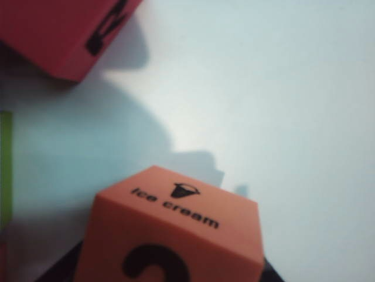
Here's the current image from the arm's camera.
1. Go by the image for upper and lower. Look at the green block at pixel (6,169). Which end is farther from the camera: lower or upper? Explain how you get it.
Ends: lower (6,228); upper (6,111)
Axis, upper to lower (right, down, forward): [-0.10, 0.98, 0.14]
Result: Lower.
